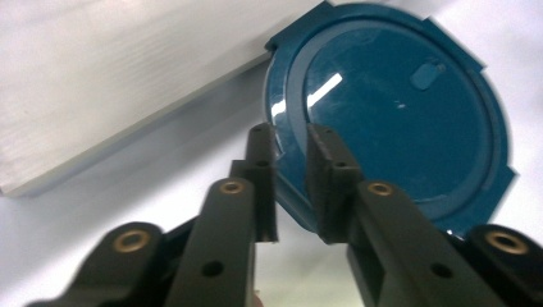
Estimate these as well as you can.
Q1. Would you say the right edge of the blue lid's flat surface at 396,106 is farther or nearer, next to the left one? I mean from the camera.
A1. Farther

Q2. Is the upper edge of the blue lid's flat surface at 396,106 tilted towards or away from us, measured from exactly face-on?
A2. Away from us

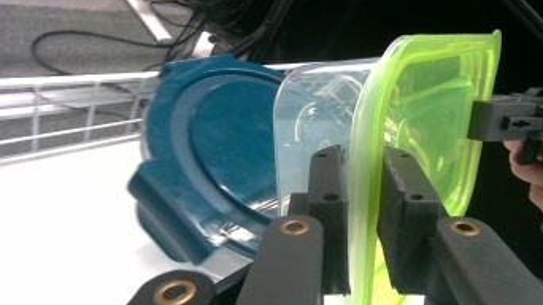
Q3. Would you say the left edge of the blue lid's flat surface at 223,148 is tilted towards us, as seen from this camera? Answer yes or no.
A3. Yes

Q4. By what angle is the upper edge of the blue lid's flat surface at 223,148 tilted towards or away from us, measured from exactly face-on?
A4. 39 degrees away from us

